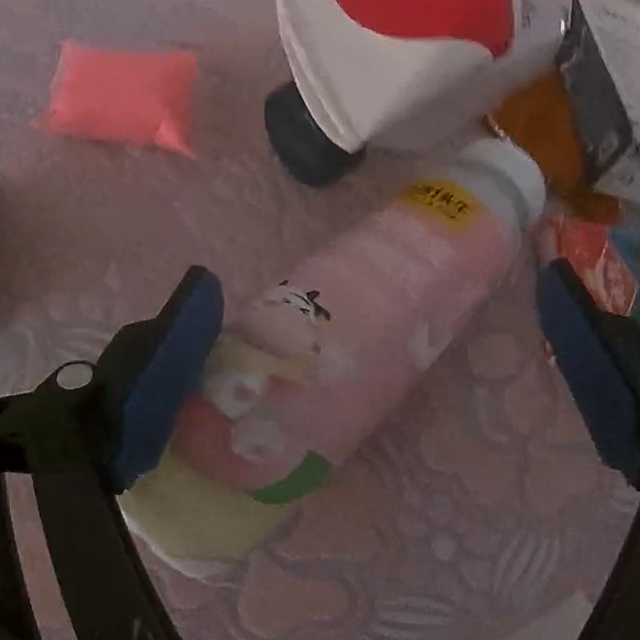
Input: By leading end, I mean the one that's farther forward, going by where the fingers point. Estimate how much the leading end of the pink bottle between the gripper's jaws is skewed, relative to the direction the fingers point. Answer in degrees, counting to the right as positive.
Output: 38
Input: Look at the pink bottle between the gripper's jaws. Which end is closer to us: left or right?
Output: Left.
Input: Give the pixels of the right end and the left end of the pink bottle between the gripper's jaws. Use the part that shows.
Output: (526, 154) and (200, 480)
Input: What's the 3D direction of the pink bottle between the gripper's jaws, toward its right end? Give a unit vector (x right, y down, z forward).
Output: [0.66, -0.61, 0.42]
